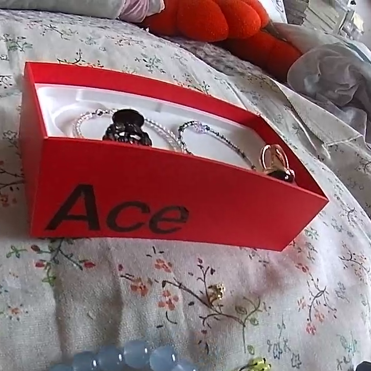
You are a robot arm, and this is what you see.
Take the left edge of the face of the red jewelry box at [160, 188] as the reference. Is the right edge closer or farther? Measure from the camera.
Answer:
farther
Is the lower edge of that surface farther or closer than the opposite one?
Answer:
farther
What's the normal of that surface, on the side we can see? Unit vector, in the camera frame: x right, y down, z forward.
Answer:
[0.35, 0.66, -0.66]
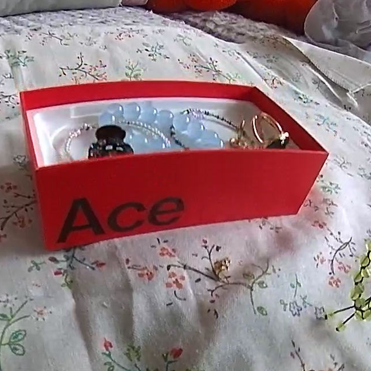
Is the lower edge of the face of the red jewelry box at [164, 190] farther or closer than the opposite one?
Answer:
farther
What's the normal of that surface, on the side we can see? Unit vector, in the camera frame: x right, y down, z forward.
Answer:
[0.38, 0.64, -0.67]
